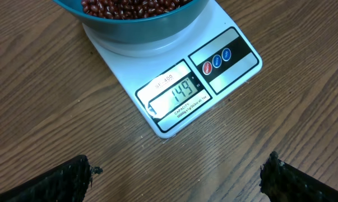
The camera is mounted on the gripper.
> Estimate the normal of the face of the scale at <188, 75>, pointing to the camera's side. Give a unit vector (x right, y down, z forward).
x=0.00, y=-0.13, z=-0.99
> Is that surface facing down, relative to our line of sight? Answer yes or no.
No.
